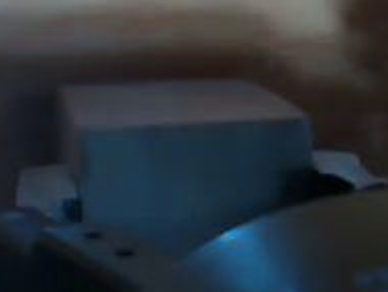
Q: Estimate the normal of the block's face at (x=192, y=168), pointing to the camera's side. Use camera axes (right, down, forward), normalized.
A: (0.24, 0.03, -0.97)
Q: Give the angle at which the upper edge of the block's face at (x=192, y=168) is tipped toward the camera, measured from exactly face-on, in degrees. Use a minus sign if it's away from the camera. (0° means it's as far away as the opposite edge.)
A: 3
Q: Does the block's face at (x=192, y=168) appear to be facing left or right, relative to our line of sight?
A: Right
